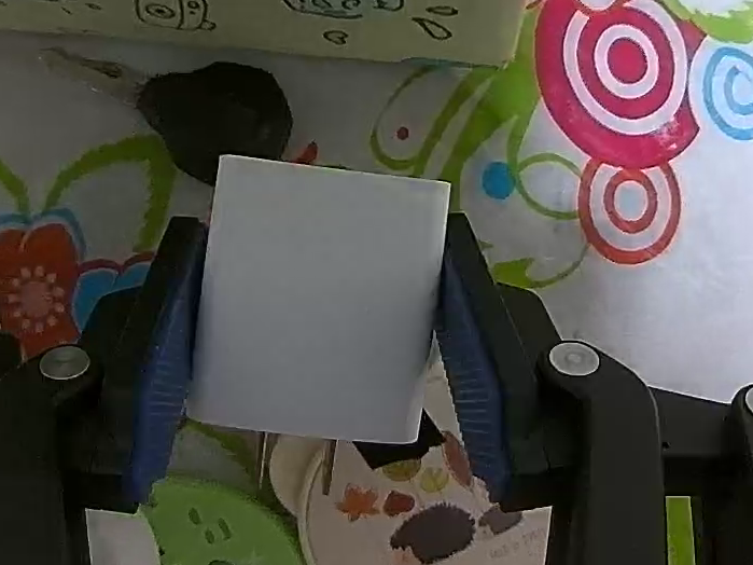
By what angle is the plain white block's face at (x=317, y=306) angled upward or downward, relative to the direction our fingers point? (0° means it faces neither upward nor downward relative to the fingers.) 30 deg upward
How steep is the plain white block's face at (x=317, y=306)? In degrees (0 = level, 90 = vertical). 4 deg
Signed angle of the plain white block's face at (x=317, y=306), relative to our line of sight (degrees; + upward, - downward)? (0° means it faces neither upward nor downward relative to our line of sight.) -5
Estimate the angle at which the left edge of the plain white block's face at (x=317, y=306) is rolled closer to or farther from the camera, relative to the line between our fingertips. 4 deg farther from the camera
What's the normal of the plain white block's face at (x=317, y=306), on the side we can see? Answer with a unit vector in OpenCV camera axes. [0.02, 0.06, -1.00]
